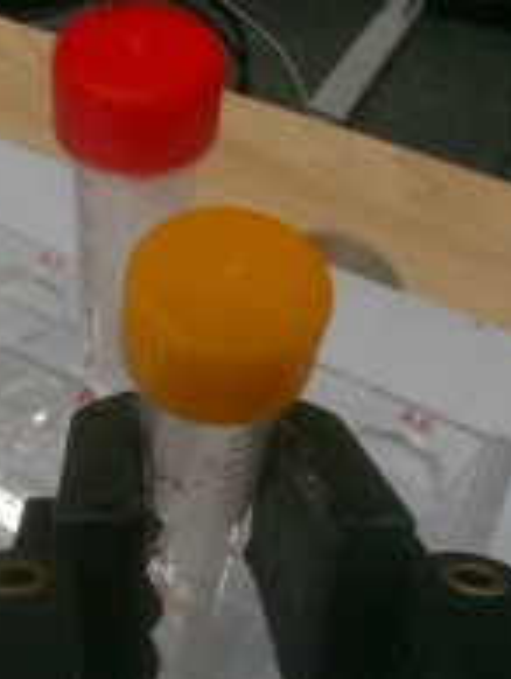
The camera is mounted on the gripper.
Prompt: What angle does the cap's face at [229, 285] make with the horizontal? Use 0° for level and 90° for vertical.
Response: 5°

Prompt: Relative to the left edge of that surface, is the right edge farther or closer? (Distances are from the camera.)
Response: farther

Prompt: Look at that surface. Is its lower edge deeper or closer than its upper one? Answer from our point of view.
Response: closer

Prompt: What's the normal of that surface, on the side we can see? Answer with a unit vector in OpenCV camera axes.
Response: [0.20, -0.57, -0.80]

